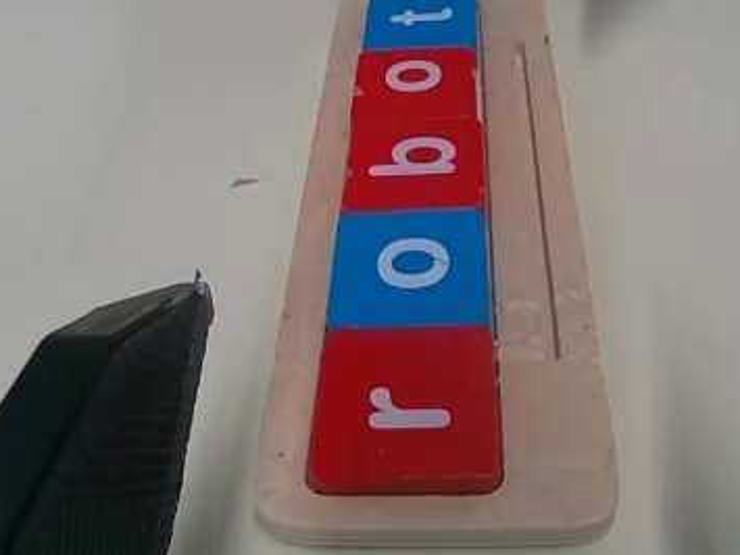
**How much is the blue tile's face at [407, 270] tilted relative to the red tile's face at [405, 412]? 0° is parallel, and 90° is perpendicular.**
5 degrees

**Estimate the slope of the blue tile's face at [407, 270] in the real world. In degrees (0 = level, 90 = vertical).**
2 degrees

